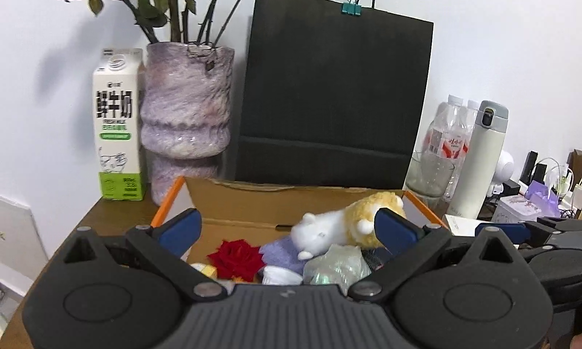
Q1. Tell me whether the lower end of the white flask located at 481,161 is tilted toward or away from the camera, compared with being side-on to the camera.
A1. away

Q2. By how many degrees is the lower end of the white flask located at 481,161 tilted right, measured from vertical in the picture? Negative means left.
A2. -17

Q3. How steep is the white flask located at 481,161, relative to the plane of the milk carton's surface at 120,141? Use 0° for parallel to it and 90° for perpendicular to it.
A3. 1°

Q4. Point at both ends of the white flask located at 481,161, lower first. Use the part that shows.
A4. 460,218 and 496,103

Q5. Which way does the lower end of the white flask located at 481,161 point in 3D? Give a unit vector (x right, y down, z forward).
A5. x=-0.12, y=0.90, z=0.41

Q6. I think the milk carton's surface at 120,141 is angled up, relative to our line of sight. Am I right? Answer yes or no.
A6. no

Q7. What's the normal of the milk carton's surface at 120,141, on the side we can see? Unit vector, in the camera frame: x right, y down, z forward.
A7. x=0.33, y=0.41, z=-0.85

